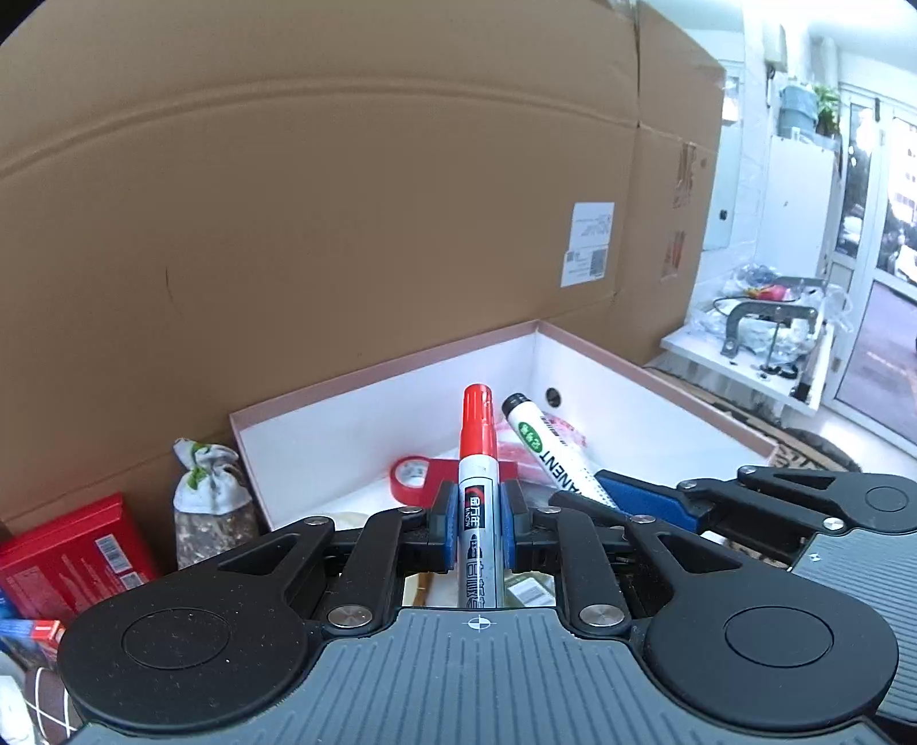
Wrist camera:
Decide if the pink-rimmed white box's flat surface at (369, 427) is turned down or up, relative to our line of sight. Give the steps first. Normal (right, down, forward): [0.60, 0.40, -0.69]
Result: down
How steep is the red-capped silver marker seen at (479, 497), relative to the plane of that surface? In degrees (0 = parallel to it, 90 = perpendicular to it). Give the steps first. Ends: lower (480, 609); upper (478, 384)
Axis, upper to lower (right, down, forward): [-0.03, 0.51, -0.86]
Other normal: [0.60, 0.40, -0.69]
Result: 51 degrees
